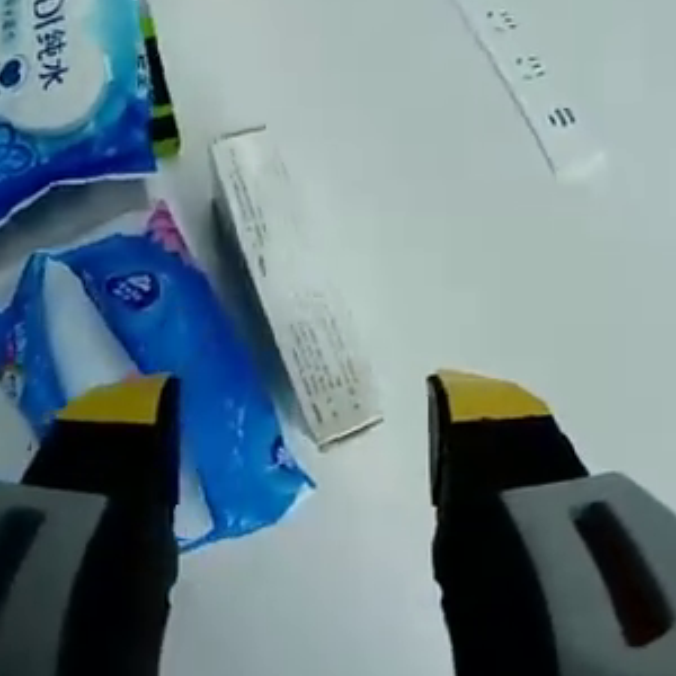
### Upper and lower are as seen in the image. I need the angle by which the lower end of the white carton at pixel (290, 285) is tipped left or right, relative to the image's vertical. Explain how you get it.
Ends: lower (353, 434); upper (232, 134)
Result: 22° right

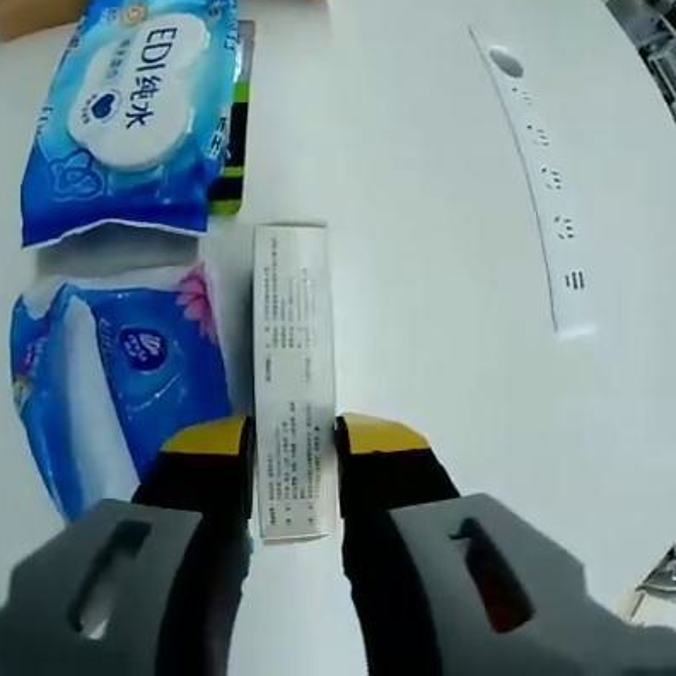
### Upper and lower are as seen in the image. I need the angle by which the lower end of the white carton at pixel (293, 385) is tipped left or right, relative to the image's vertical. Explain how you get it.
Ends: lower (298, 541); upper (289, 225)
Result: 2° right

